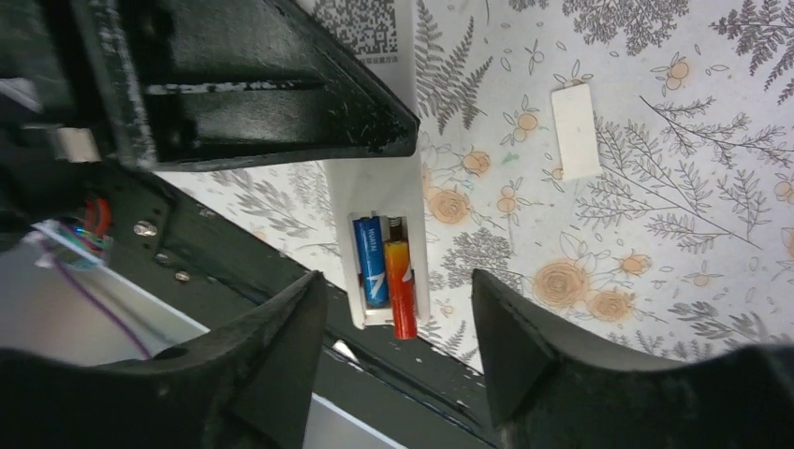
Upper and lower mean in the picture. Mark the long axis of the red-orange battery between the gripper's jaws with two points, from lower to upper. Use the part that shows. column 406, row 339 and column 395, row 241
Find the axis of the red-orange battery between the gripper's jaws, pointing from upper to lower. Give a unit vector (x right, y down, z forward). [0.11, 0.93, 0.34]
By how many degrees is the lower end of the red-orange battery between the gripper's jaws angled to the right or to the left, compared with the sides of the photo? 7 deg right
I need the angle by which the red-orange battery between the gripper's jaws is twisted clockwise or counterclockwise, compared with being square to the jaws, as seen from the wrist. 6 deg CCW
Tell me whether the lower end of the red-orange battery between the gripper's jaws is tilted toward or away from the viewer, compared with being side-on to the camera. away
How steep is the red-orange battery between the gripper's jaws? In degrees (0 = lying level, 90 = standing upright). 1 deg
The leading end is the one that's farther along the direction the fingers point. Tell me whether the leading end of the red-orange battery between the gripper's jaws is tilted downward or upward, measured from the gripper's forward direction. up
